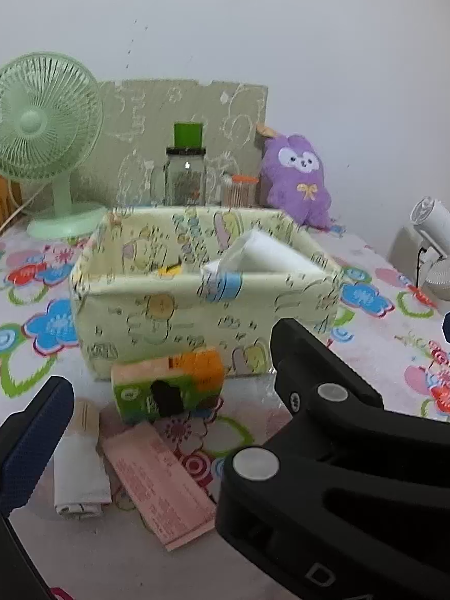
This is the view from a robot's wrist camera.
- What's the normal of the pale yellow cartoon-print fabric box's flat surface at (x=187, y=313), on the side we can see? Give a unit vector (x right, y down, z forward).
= x=0.18, y=0.57, z=-0.80
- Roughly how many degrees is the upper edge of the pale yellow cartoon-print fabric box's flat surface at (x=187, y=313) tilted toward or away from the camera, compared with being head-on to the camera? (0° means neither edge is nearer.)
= toward the camera by 37°
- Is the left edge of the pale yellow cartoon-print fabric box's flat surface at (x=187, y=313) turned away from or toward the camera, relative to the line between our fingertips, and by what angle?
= toward the camera by 5°
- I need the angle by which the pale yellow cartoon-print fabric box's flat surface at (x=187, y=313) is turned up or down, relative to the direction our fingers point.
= down by 18°
